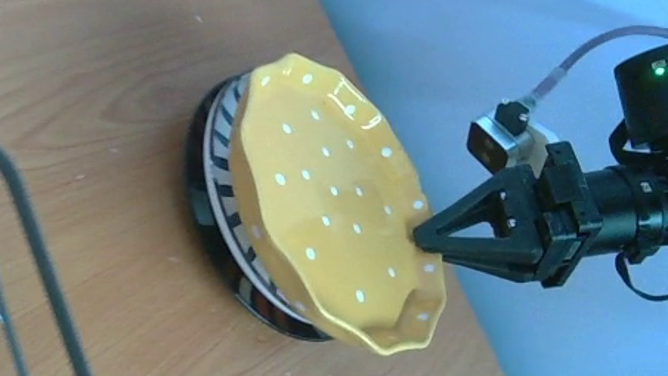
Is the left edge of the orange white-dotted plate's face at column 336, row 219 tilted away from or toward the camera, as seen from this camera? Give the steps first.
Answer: Normal (right, down, forward): [0.77, -0.39, -0.51]
Result: Toward
